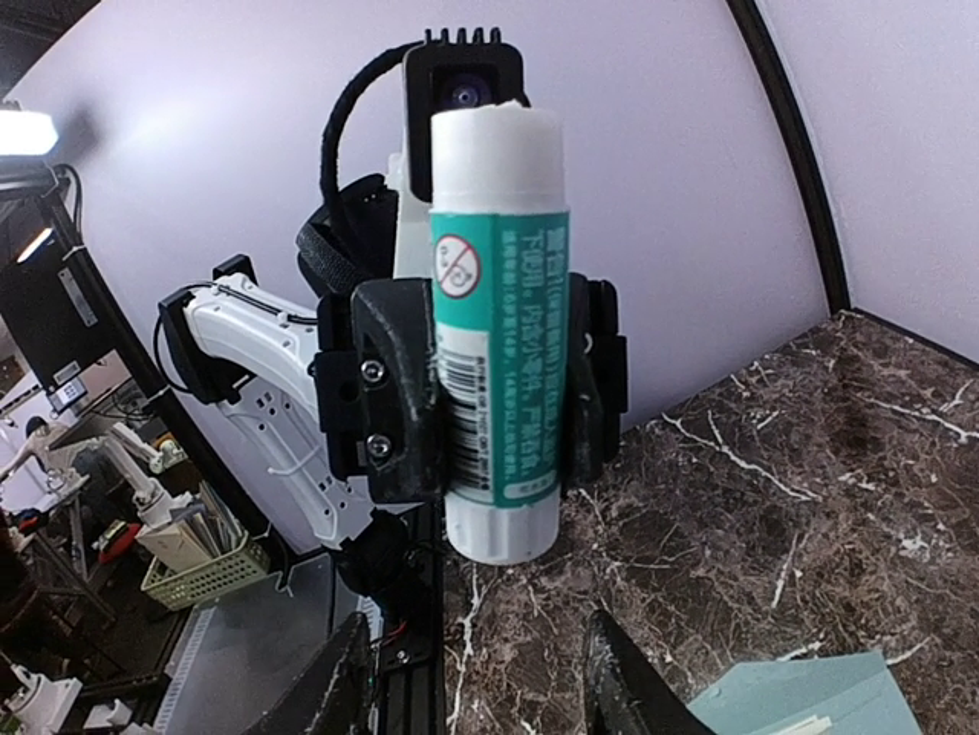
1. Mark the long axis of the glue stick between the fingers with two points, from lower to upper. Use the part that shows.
(506, 564) and (495, 103)
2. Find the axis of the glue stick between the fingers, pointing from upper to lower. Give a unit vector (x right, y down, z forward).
[0.03, 0.94, 0.33]
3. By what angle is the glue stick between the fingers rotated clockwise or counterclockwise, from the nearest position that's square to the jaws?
2 degrees counterclockwise
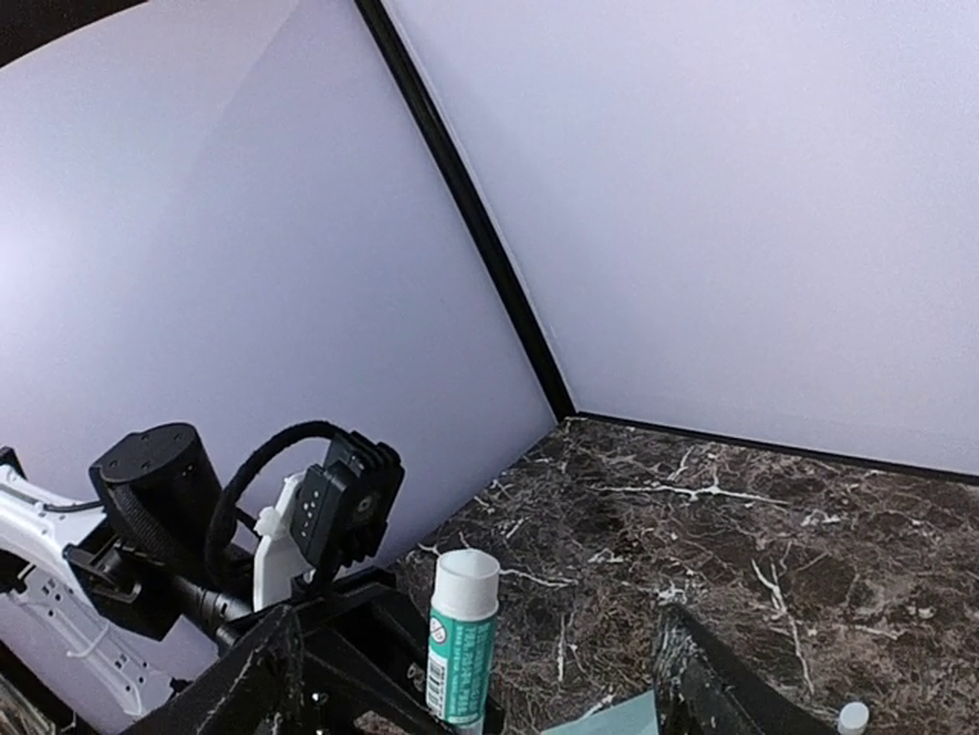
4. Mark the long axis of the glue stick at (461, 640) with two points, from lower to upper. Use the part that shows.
(451, 732) and (469, 548)
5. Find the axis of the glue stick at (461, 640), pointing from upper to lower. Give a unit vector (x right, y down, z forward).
[-0.09, 0.99, 0.05]
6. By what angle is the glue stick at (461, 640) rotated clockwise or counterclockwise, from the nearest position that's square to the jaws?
6 degrees clockwise
